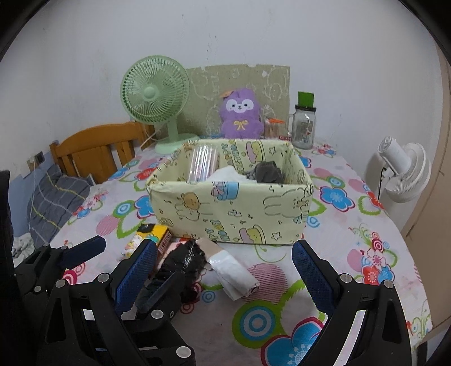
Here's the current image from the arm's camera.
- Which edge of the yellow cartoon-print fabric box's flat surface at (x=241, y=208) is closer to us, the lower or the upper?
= Upper
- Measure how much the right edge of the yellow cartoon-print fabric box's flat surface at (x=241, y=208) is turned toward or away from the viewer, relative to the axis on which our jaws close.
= 7° toward
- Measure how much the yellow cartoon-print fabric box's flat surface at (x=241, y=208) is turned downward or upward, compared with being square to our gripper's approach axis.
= 21° down
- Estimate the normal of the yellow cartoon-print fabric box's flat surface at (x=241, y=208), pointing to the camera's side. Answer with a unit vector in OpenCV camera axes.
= (-0.12, 0.53, -0.84)
